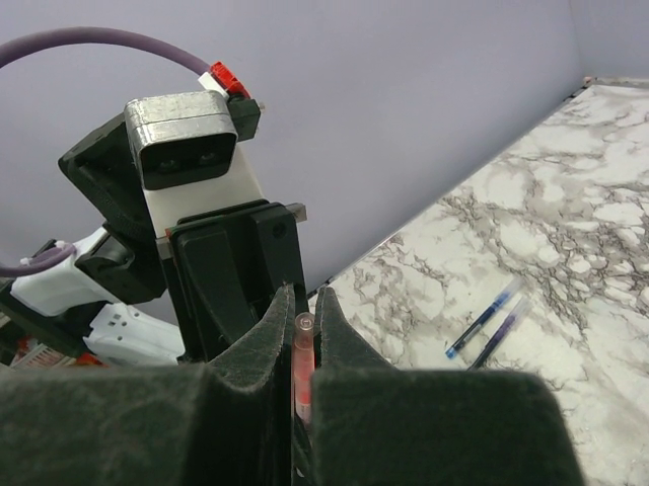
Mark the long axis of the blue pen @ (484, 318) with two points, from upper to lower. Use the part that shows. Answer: (521, 278) and (447, 356)
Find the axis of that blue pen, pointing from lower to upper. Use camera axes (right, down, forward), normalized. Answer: (0.73, -0.66, 0.17)
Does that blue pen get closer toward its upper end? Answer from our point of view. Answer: No.
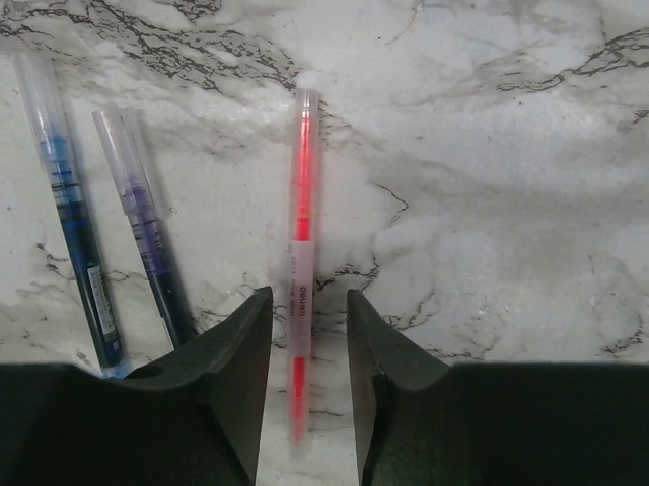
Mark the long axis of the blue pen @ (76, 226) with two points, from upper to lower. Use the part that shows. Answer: (29, 53) and (117, 378)
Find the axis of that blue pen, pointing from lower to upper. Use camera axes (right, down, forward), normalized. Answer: (-0.16, -0.97, -0.16)
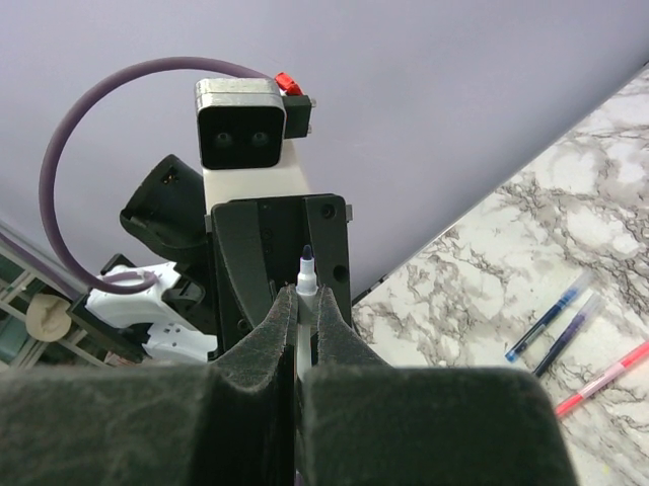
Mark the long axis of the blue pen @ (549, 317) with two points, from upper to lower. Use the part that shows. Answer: (592, 272) and (508, 359)
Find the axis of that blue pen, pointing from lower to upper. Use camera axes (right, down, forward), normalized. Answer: (0.72, -0.69, 0.04)
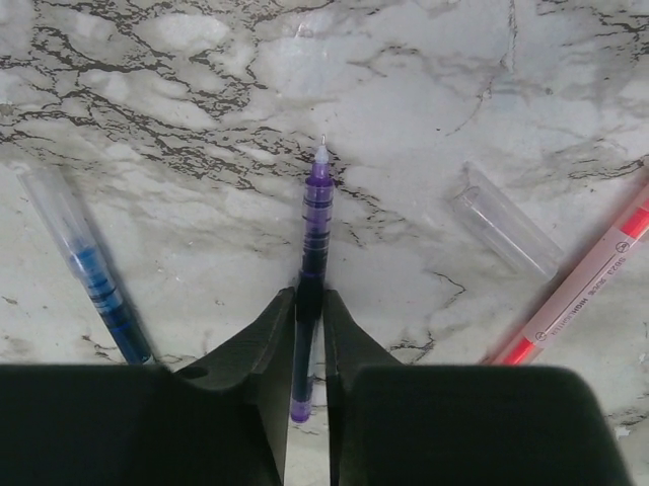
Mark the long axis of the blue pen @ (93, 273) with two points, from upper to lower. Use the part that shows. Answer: (35, 169) and (145, 366)
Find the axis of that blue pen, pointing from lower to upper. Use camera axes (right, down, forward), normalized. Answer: (-0.27, -0.89, -0.36)
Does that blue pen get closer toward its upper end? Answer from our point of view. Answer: Yes.
